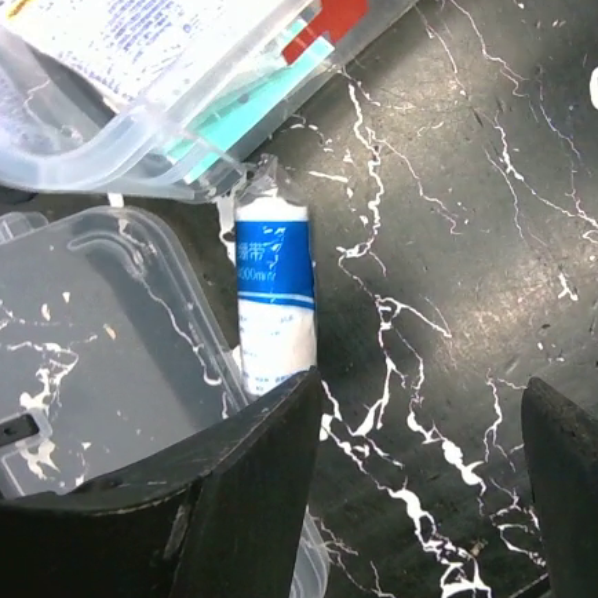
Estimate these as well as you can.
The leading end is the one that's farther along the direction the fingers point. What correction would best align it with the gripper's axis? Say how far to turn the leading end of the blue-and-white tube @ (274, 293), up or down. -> Turn it 51° down
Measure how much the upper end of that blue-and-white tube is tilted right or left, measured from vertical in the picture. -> 3° left
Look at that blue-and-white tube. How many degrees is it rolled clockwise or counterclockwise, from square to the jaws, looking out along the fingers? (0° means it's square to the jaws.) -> 0°
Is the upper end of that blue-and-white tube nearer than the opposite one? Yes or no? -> Yes
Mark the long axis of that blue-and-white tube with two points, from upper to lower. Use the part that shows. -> (270, 190) and (279, 393)
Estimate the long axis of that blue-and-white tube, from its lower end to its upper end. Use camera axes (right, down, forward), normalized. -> (-0.03, -0.99, -0.15)
